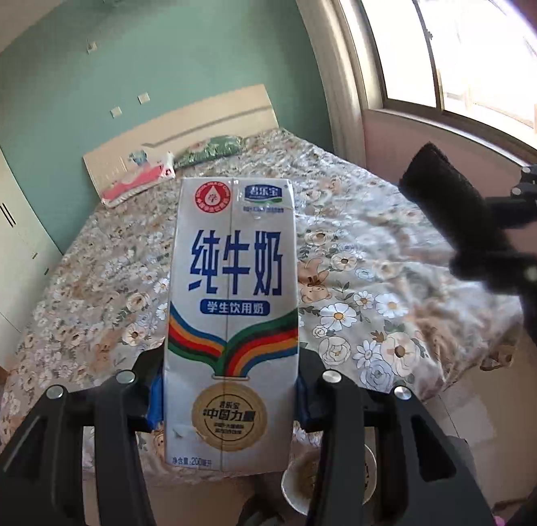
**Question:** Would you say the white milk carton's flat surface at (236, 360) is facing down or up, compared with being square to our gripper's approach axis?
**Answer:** up

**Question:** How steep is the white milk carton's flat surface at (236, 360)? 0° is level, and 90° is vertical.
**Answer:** 38 deg

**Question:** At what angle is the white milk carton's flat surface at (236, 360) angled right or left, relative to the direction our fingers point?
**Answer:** 3 deg left

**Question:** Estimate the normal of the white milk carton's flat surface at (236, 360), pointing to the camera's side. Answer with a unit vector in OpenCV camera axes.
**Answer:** [0.12, -0.28, -0.95]

